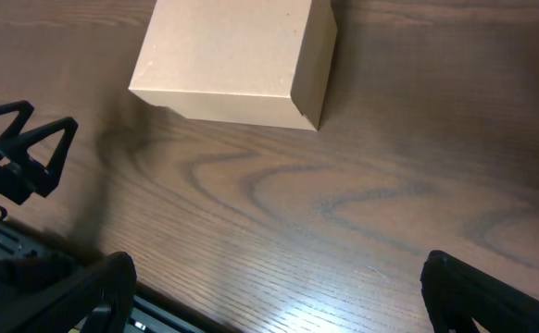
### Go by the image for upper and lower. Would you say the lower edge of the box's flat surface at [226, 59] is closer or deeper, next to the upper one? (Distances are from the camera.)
closer

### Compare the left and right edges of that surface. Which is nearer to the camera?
the right edge

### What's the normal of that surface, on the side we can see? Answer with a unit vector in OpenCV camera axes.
(-0.38, -0.21, -0.90)

